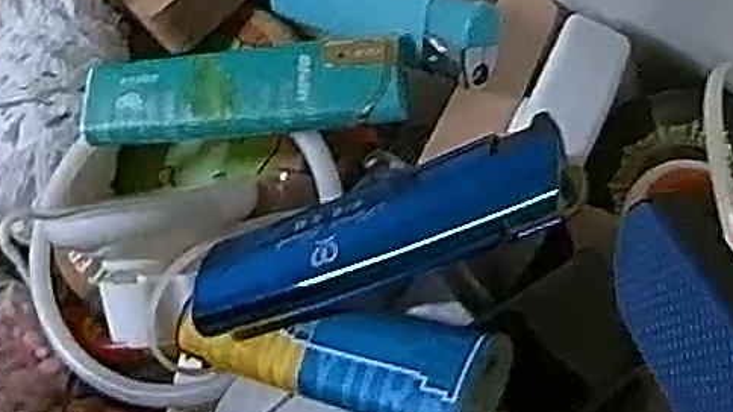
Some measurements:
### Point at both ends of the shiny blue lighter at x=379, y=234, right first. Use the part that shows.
x=568, y=156 and x=186, y=303

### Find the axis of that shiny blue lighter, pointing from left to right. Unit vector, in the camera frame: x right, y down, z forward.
x=0.81, y=-0.33, z=-0.48

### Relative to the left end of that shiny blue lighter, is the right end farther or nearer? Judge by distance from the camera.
Nearer.

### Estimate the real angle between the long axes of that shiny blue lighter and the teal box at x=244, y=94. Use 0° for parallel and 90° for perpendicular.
22 degrees.

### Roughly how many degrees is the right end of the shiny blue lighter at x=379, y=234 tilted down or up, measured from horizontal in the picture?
Up by 21 degrees.

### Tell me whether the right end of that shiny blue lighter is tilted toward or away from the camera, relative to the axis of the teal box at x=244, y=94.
Toward the camera.

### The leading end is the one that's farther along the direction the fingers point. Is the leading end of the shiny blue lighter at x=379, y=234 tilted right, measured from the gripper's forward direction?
No.

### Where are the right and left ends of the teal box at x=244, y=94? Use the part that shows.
x=407, y=76 and x=80, y=109

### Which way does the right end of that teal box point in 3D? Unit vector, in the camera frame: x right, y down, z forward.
x=0.97, y=-0.07, z=-0.25

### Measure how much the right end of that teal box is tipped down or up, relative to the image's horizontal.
Up by 6 degrees.

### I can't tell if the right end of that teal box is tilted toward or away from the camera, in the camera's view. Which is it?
Toward the camera.

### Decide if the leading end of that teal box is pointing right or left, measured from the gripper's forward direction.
Left.

